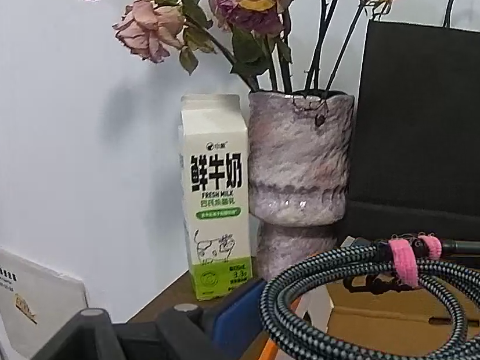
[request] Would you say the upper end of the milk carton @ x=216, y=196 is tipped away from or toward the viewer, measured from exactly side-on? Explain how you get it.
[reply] Ends: upper x=213, y=94; lower x=224, y=298
Axis, lower to upper (right, down, forward): (-0.03, -0.98, -0.22)
Result: toward
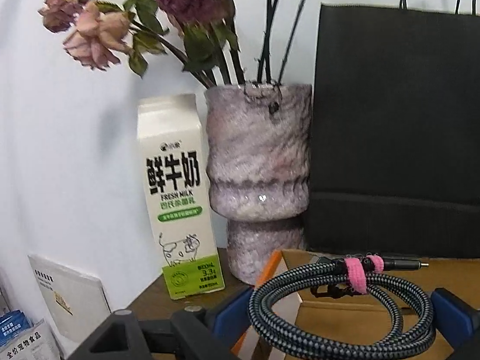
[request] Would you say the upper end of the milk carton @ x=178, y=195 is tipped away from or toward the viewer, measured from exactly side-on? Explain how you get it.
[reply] Ends: upper x=167, y=95; lower x=199, y=294
Axis, lower to upper (right, down, forward): (-0.11, -0.97, -0.22)
Result: toward
